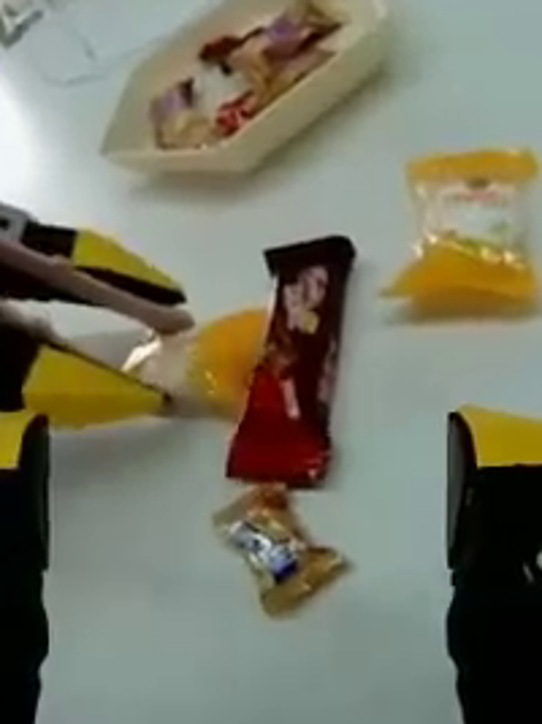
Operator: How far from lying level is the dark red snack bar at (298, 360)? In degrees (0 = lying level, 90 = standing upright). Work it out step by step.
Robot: Ends: lower (277, 486); upper (316, 232)
Axis, upper to lower (right, down, forward): (-0.16, 0.89, -0.43)
Up: (-0.47, -0.48, -0.74)
Result: 2°
